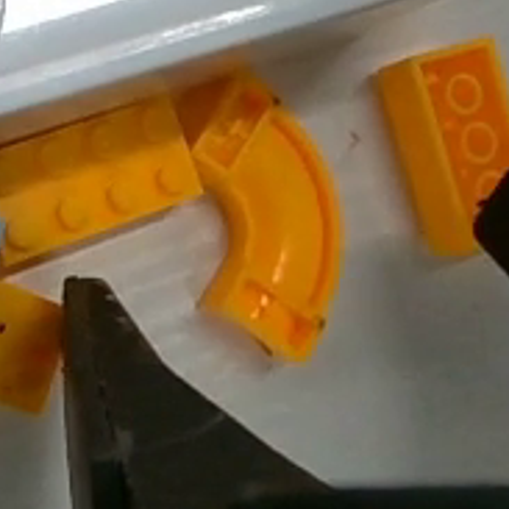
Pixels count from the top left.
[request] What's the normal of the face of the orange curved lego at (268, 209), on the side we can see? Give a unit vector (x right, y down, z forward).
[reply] [0.48, -0.05, -0.88]
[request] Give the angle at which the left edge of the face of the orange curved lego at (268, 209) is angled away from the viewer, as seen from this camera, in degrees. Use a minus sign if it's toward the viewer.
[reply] -30
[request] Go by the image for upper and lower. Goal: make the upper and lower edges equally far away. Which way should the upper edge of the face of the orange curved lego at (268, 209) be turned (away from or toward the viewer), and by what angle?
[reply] Turn it toward the viewer by 5 degrees.
